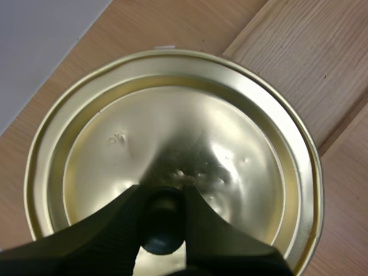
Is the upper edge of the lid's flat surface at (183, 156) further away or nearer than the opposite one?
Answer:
Nearer.
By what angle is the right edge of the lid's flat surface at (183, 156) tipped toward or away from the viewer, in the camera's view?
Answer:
1° toward.
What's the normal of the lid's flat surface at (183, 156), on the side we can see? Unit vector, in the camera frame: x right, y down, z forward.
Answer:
[-0.02, 0.11, -0.99]
